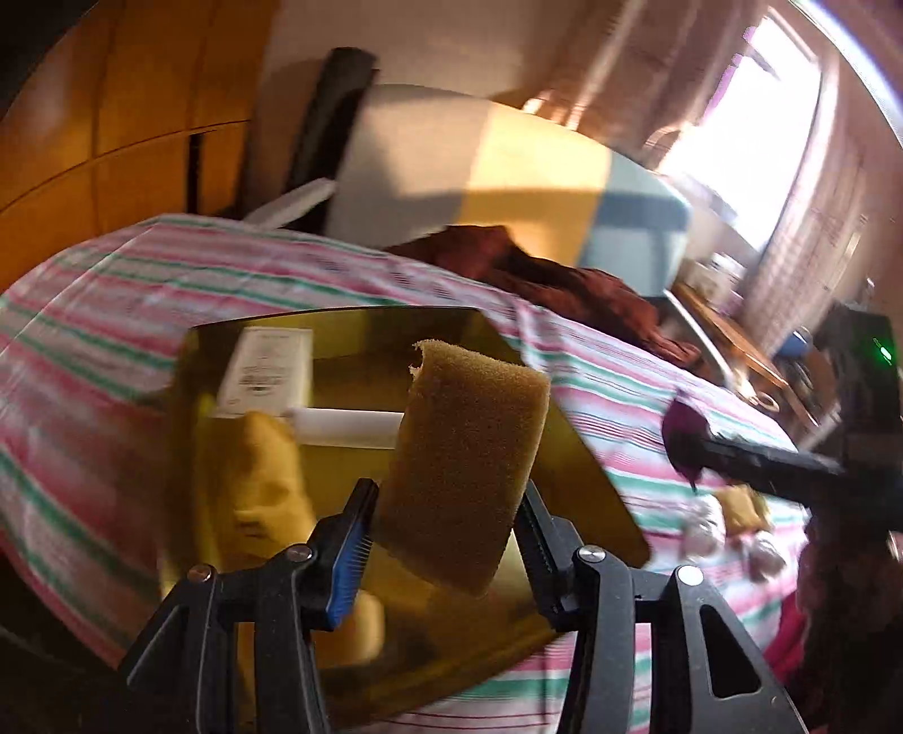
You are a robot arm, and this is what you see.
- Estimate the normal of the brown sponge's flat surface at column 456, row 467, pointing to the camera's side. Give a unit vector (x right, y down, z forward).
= (-0.07, -0.22, -0.97)
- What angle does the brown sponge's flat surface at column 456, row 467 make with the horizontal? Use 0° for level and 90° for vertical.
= 42°
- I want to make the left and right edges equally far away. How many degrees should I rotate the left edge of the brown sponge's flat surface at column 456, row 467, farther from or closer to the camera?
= turn it 3° closer to the camera
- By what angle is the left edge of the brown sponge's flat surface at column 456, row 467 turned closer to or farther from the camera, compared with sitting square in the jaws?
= 6° farther
